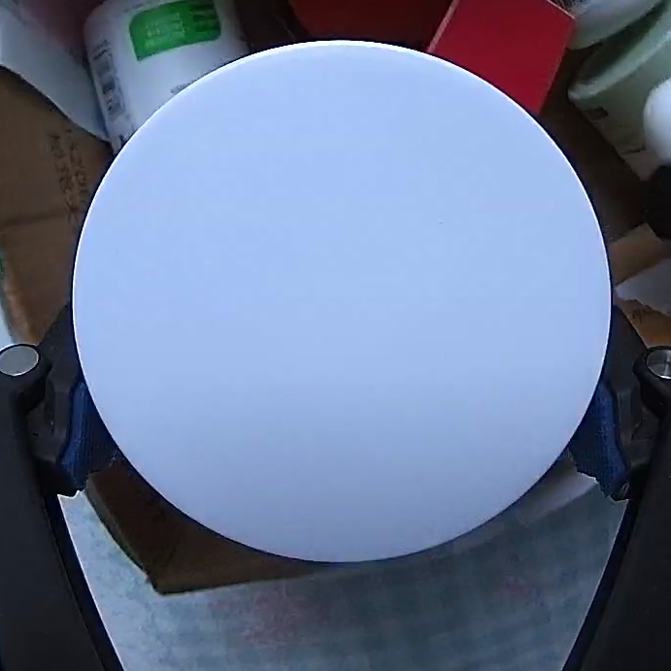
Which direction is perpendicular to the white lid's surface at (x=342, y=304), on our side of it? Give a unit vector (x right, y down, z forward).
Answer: x=0.02, y=0.09, z=-1.00
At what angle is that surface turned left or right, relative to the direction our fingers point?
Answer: right by 2 degrees
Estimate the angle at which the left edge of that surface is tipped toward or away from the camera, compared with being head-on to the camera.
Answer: toward by 2 degrees
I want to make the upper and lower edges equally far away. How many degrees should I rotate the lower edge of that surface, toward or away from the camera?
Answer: turn it toward the camera by 2 degrees
